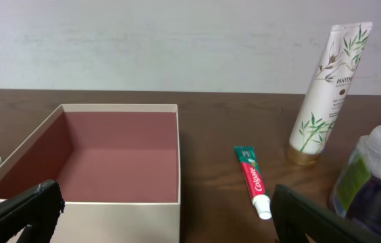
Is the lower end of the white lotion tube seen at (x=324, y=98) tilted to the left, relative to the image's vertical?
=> yes
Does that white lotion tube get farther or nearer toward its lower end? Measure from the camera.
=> farther
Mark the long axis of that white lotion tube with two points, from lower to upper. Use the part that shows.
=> (x=299, y=164) and (x=354, y=22)
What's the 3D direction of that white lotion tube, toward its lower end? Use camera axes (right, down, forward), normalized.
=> (-0.05, 0.87, 0.50)
